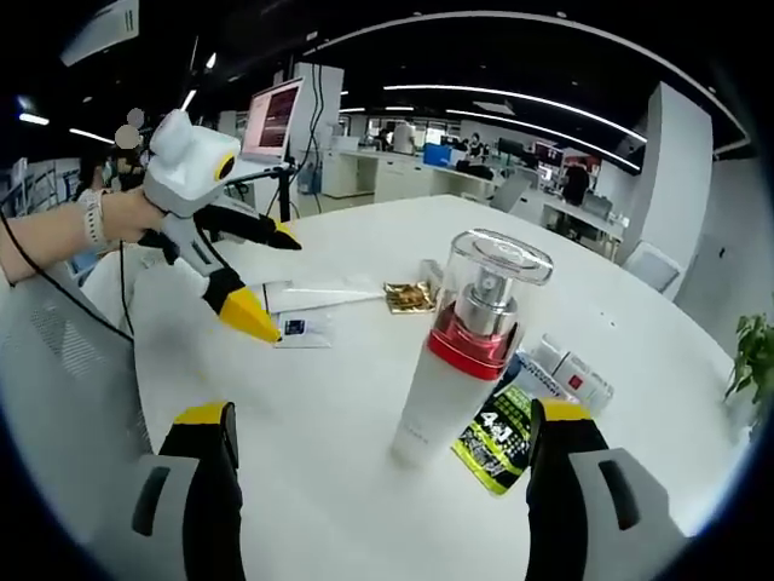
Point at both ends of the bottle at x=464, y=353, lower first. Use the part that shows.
x=408, y=463 and x=505, y=236

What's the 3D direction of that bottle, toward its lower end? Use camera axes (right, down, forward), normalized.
x=-0.15, y=0.88, z=0.44

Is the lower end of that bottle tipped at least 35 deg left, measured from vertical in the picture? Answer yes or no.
No.

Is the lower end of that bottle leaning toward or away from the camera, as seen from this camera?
Away from the camera.

